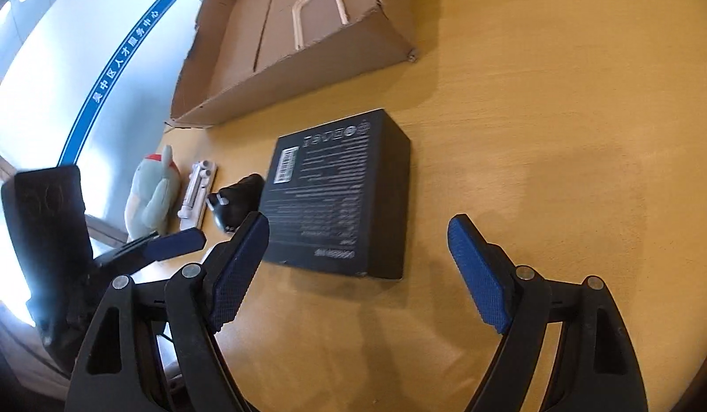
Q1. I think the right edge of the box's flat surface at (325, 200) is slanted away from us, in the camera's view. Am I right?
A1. no

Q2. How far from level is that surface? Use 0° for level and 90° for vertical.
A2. 1°

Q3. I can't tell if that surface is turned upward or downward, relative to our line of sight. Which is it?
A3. up

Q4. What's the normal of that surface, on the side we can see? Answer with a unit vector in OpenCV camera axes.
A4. x=-0.56, y=-0.26, z=-0.78

